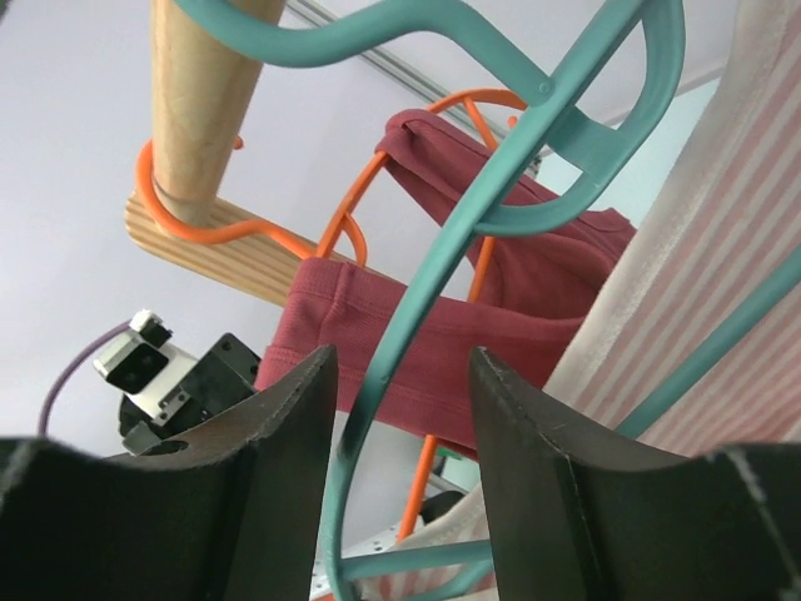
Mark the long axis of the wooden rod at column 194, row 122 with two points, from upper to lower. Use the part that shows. column 206, row 9 and column 184, row 224
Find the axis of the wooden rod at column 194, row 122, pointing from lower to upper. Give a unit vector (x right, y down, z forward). x=0.42, y=-0.12, z=-0.90
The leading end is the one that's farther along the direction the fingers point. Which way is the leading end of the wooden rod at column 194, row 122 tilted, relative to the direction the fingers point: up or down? down
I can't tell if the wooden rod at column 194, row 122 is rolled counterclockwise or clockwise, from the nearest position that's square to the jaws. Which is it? clockwise
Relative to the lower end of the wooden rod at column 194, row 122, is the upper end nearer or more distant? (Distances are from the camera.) nearer
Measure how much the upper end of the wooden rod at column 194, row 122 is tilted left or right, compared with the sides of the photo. 6° right
